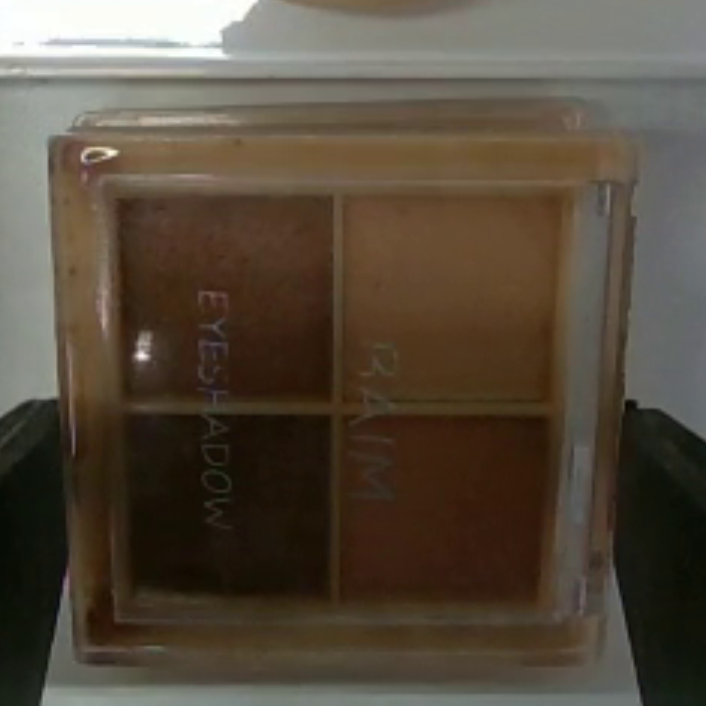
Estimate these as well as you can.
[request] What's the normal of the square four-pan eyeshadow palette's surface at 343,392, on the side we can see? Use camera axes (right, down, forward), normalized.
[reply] [0.00, 0.25, -0.97]
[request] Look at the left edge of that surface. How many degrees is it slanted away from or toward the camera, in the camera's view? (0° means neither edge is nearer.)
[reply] 0°
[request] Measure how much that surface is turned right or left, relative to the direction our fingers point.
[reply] Right by 1°
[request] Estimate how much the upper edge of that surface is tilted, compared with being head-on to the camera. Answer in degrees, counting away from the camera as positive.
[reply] -16
